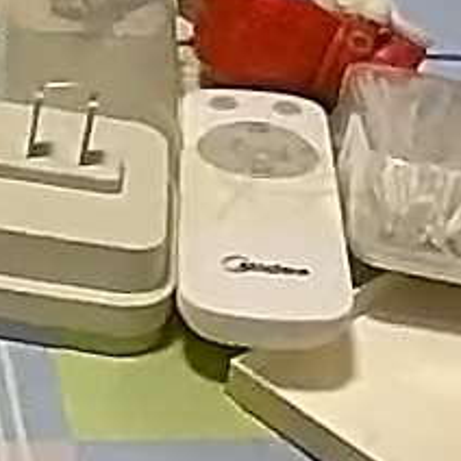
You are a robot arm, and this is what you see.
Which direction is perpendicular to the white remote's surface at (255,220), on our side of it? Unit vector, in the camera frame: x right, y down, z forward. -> [0.11, -0.84, -0.53]
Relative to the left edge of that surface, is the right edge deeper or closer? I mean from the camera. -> deeper
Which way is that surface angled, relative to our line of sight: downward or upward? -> up
